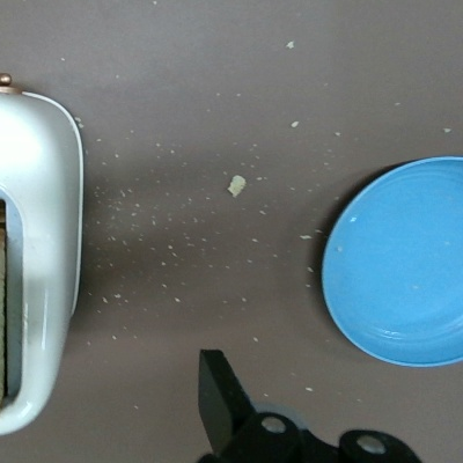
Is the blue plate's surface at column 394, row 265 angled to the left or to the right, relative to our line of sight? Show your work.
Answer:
Normal (right, down, forward): x=0.27, y=0.26, z=-0.93
Result: Right
